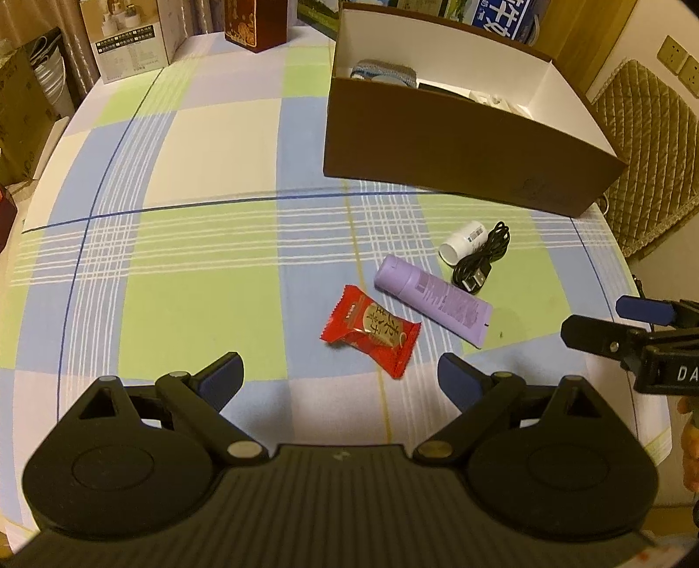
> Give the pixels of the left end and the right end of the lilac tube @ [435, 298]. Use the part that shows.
[379, 267] and [491, 330]
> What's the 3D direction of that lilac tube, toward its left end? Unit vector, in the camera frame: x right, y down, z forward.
(-0.88, -0.47, -0.11)
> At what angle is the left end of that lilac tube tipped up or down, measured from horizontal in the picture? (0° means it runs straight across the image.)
up by 29 deg
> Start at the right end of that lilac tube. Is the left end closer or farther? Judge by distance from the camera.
closer
